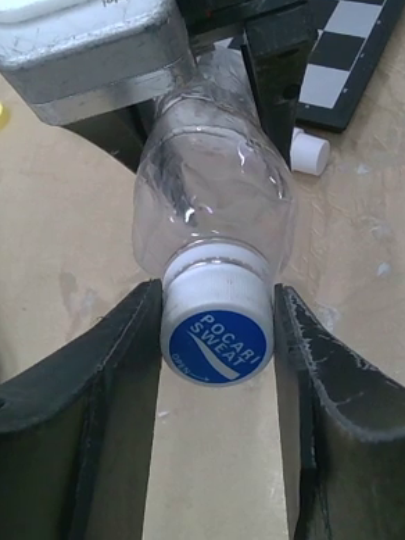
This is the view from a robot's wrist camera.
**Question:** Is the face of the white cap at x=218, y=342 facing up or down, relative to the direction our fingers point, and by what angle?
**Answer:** up by 24 deg

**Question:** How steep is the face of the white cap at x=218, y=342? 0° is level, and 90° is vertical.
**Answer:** 56 deg

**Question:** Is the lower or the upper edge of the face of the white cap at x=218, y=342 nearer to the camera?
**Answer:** the upper edge

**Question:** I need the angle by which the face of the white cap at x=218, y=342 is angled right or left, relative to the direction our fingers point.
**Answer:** right by 3 deg

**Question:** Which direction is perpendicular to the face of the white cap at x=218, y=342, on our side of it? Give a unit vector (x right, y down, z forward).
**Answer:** x=-0.02, y=0.50, z=-0.87

